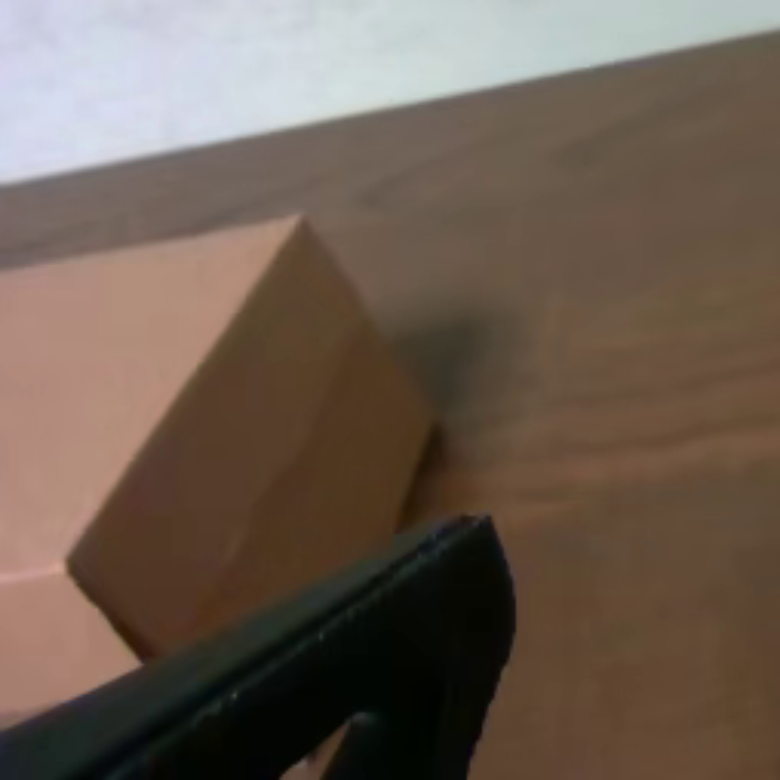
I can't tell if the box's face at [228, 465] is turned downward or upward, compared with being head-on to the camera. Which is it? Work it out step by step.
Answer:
Normal (right, down, forward): x=0.87, y=-0.15, z=-0.47
Result: up
